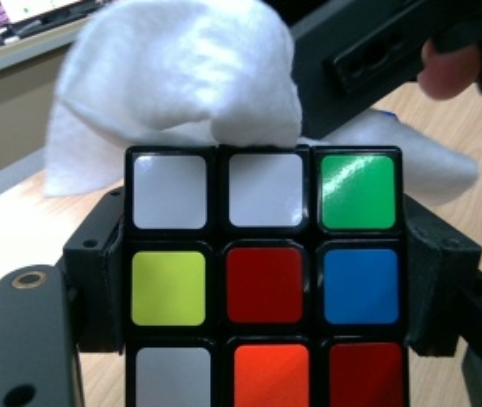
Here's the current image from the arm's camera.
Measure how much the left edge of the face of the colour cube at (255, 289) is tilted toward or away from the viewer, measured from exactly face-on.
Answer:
4° toward the viewer.
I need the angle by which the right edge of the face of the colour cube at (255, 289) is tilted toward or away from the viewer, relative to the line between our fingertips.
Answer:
3° toward the viewer.
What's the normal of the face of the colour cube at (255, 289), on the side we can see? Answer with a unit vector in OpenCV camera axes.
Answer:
x=0.03, y=-0.06, z=-1.00
